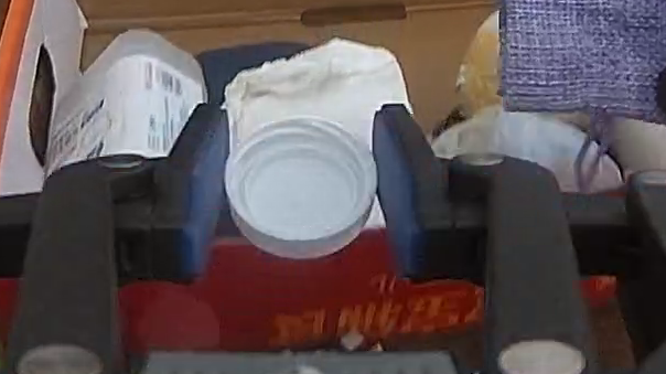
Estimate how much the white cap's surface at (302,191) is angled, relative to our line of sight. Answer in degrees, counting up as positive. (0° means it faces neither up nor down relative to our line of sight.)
4
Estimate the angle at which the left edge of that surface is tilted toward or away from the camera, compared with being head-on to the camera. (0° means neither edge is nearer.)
toward the camera by 6 degrees
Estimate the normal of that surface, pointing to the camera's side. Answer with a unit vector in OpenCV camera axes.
(0.14, -0.08, -0.99)
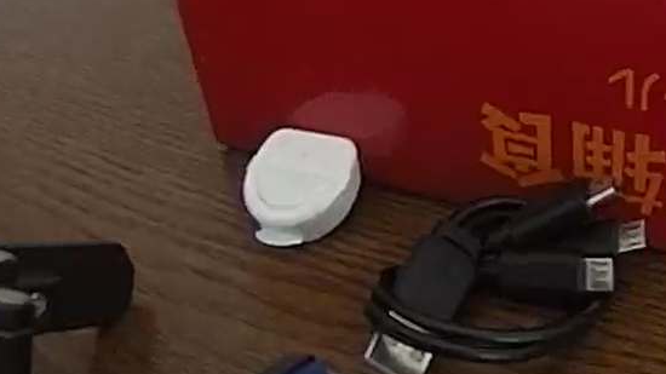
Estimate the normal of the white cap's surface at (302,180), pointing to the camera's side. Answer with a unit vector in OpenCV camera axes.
(-0.29, -0.63, -0.72)
